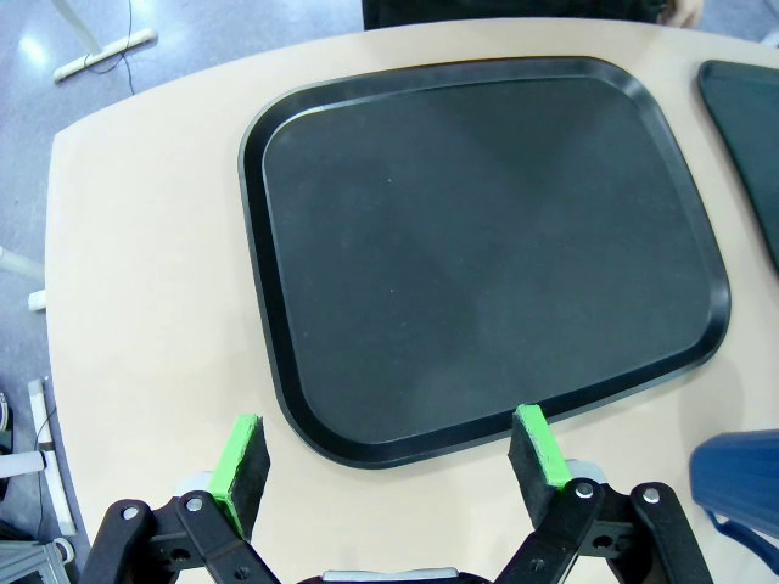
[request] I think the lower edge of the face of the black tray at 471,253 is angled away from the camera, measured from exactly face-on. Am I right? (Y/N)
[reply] N
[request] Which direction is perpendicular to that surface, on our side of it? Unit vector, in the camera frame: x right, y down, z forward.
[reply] x=0.03, y=-0.20, z=-0.98
